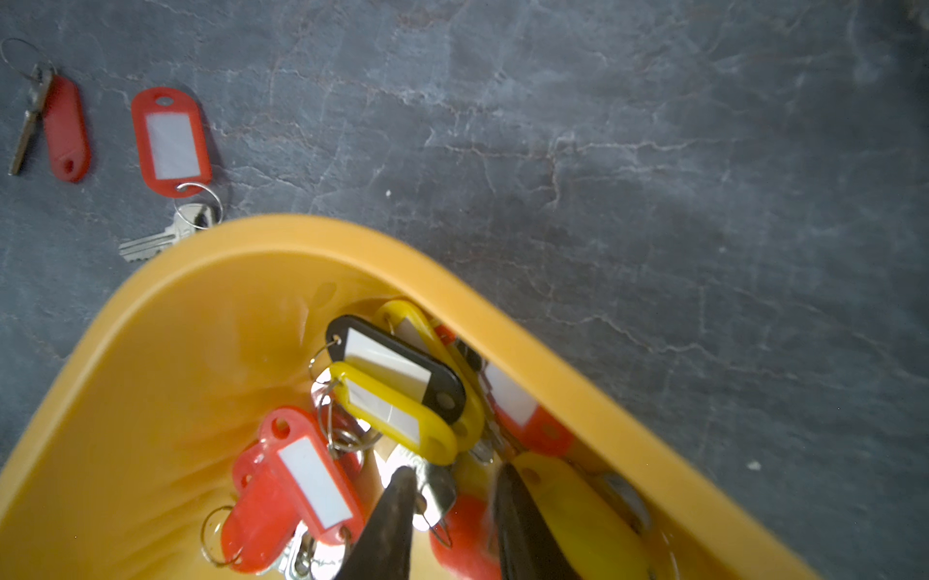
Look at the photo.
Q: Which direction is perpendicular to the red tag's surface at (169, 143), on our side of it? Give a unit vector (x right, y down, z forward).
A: x=0.33, y=-0.31, z=-0.89
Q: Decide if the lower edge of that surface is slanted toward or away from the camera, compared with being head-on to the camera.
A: Toward the camera
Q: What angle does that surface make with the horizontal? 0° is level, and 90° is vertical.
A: 34 deg
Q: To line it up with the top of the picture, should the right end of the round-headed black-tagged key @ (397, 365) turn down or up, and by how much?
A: Turn it 30 deg up
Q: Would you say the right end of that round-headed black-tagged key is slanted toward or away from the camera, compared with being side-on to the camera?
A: Toward the camera
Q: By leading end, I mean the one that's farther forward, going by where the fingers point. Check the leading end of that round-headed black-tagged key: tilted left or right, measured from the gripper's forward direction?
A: Left
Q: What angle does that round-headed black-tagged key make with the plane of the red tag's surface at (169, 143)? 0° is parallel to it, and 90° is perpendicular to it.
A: 21 deg
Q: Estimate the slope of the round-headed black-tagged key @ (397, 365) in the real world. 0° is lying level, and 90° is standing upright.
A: 1 deg
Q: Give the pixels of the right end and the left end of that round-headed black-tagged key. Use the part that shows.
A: (465, 404) and (328, 325)
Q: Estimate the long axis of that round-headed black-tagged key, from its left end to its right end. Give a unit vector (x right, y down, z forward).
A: x=0.89, y=0.40, z=-0.21
